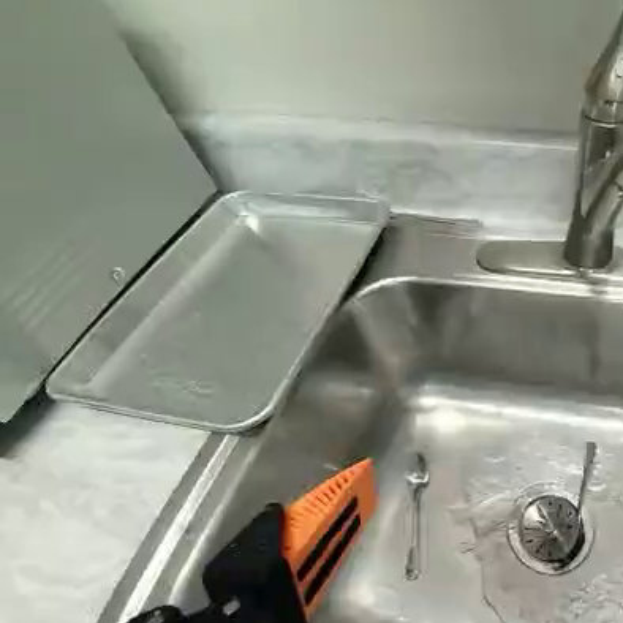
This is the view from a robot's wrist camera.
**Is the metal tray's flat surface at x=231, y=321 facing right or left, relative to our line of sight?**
left

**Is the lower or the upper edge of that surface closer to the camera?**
lower

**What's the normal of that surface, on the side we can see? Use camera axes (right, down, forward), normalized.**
[-0.39, -0.67, -0.63]

